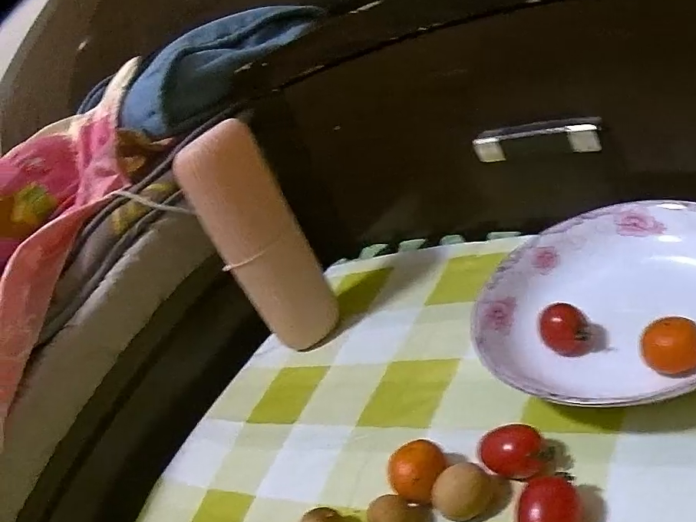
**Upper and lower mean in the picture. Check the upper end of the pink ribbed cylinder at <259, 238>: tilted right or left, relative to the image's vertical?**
Left

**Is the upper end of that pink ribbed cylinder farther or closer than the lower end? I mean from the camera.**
Closer

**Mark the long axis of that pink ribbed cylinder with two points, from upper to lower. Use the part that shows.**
<207, 130> and <318, 344>

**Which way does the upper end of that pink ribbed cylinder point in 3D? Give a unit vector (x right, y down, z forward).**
x=-0.42, y=-0.82, z=-0.39

